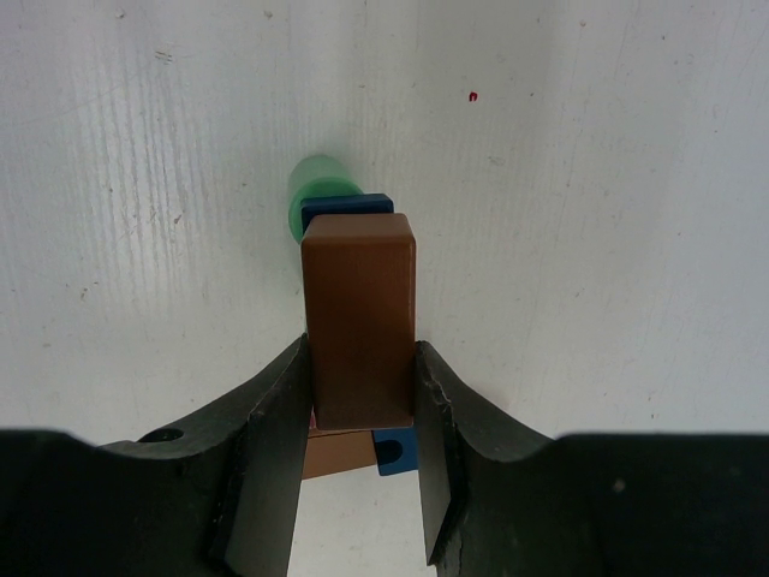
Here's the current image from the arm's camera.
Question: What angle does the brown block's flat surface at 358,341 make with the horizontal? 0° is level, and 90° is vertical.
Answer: 5 degrees

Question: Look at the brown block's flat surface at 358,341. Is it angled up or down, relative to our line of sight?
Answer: down

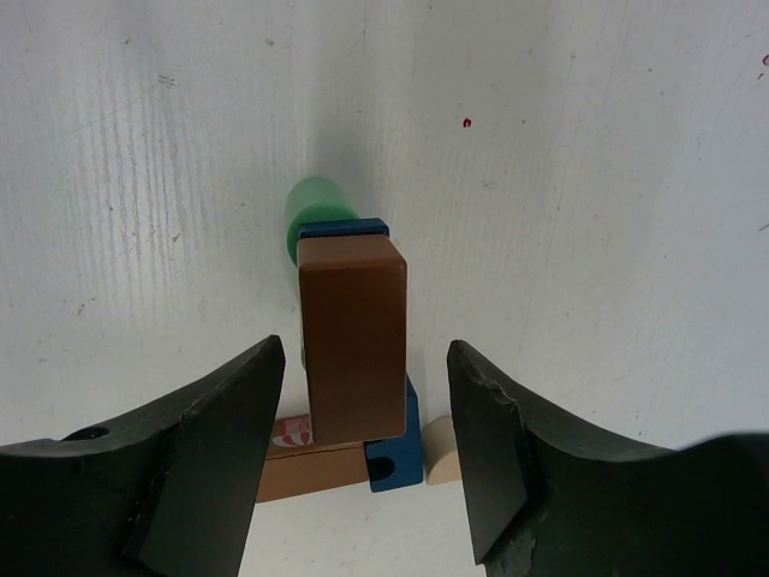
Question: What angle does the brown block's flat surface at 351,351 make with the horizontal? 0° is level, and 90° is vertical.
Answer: 2 degrees

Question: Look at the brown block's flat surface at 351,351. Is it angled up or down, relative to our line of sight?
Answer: down

